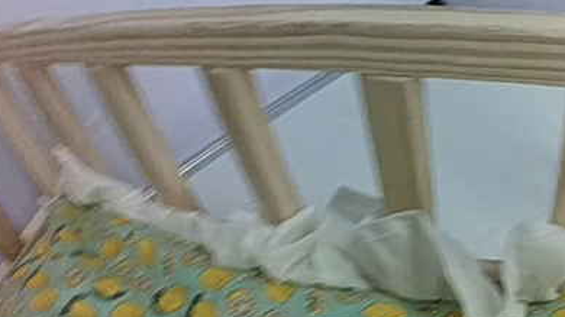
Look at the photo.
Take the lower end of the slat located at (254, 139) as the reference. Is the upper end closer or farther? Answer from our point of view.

closer

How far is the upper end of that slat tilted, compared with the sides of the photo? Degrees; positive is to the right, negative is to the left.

-23

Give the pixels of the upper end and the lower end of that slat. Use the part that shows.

(223, 60) and (289, 217)

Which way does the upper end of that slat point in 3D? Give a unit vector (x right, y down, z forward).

[-0.30, -0.73, -0.61]

